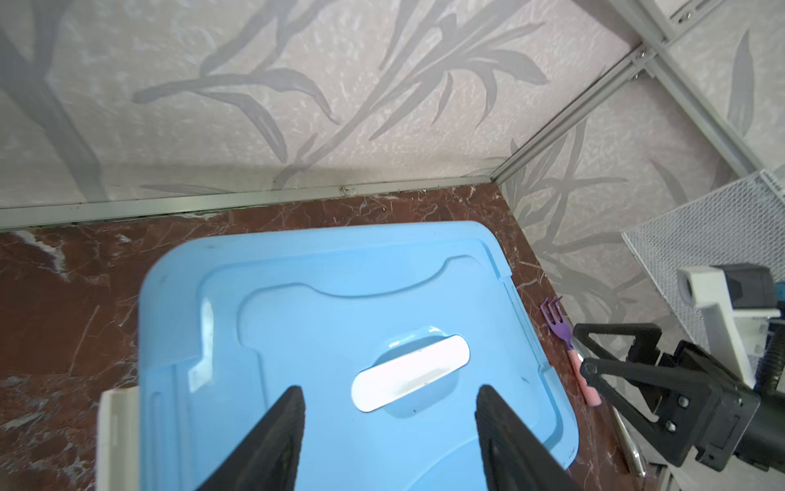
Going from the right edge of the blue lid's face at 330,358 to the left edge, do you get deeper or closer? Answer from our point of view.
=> Closer
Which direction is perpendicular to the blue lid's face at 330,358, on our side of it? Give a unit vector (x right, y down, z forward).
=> (0.48, -0.43, -0.77)
